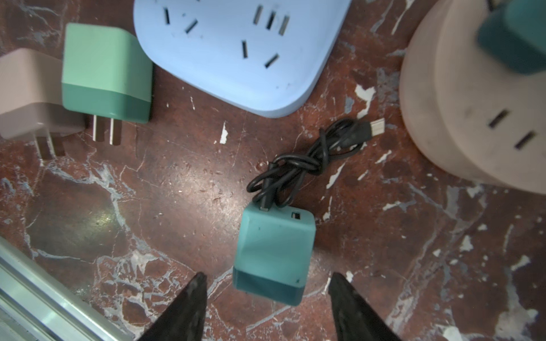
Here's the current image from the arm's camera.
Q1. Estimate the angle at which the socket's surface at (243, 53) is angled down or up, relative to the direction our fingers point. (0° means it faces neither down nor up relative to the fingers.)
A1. 19° up

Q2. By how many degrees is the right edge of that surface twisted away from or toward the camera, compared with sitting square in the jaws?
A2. 10° toward

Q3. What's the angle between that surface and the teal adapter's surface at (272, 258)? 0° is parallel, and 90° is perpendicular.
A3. 2°

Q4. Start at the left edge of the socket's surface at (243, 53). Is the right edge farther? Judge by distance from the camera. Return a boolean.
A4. False

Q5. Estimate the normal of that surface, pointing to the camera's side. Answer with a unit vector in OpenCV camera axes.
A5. [-0.13, 0.13, -0.98]

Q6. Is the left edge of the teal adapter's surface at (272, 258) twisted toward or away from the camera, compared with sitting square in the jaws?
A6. Away

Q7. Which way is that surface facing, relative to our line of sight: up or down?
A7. Down

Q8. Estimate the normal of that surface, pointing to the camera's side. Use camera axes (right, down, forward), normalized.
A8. [-0.13, 0.09, -0.99]

